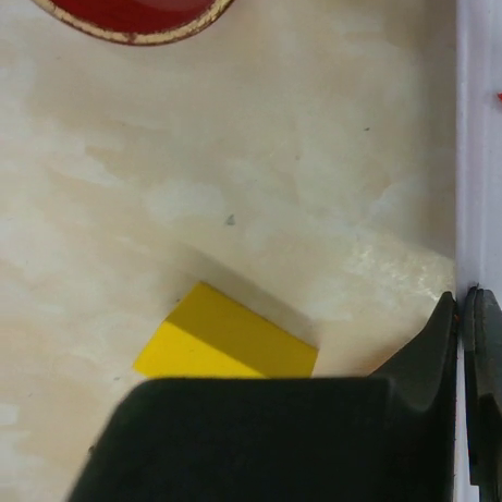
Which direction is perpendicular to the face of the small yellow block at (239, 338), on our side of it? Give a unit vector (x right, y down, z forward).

x=0.46, y=-0.69, z=-0.56

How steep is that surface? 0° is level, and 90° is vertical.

89°

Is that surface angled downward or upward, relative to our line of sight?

Up

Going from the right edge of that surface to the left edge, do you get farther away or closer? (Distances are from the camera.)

Closer

